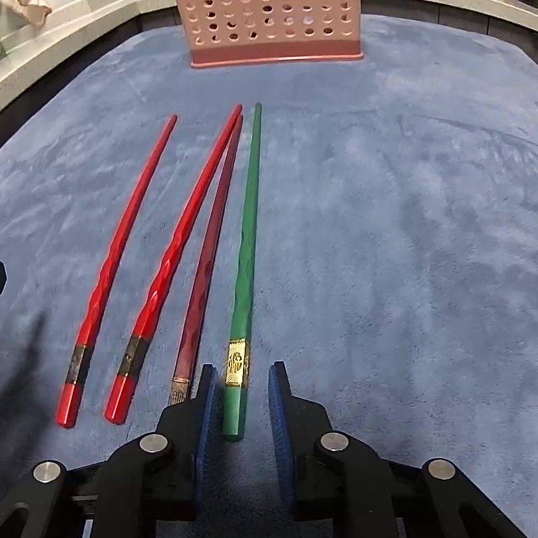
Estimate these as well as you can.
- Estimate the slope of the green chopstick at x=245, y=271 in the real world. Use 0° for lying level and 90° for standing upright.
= 1°.
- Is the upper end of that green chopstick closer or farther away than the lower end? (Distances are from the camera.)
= Farther away.
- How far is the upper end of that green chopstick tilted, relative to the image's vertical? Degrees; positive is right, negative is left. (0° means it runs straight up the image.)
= 4
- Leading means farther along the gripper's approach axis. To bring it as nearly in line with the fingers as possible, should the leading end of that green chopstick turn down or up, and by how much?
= Turn it down by 41°.
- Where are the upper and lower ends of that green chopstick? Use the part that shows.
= x=259, y=103 and x=232, y=440
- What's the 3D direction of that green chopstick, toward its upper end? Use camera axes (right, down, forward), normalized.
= x=0.02, y=-0.80, z=0.60
